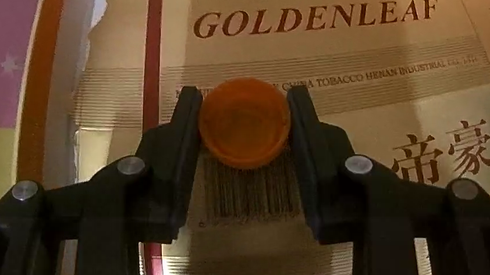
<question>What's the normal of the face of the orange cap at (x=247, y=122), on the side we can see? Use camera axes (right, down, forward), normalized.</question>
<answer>[-0.05, -0.03, -1.00]</answer>
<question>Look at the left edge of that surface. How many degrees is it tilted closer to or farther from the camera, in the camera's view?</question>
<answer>Farther from the camera by 2 degrees.</answer>
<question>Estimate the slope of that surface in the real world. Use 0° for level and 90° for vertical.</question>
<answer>11 degrees.</answer>
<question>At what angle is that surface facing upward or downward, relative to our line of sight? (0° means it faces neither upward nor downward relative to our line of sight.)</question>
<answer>Upward by 4 degrees.</answer>
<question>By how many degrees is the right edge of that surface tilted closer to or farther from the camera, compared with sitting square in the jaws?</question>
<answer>Closer to the camera by 3 degrees.</answer>
